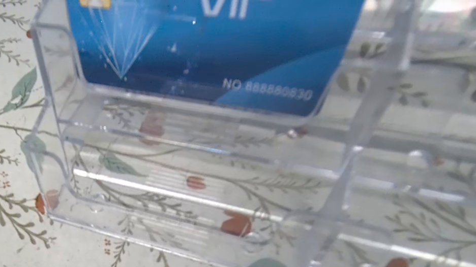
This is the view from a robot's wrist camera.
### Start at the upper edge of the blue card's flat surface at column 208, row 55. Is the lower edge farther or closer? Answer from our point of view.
farther

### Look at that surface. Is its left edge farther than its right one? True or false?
true

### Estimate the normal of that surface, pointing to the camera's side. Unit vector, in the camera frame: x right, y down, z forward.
[-0.25, 0.54, -0.80]

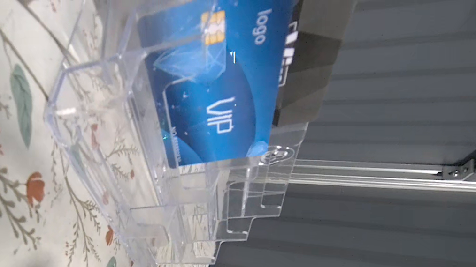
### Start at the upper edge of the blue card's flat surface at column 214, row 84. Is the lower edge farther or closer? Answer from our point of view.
farther

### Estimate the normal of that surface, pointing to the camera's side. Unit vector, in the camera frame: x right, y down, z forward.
[0.09, 0.76, -0.64]

